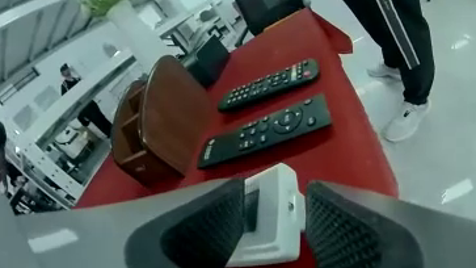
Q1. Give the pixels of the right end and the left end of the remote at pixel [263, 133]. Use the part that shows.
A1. [328, 107] and [195, 157]

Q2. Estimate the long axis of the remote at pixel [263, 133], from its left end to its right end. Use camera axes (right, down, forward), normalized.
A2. x=0.78, y=-0.30, z=-0.56

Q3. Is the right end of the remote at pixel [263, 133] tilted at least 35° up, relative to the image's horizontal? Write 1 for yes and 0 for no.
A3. 0

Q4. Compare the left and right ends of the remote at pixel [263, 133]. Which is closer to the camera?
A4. Right

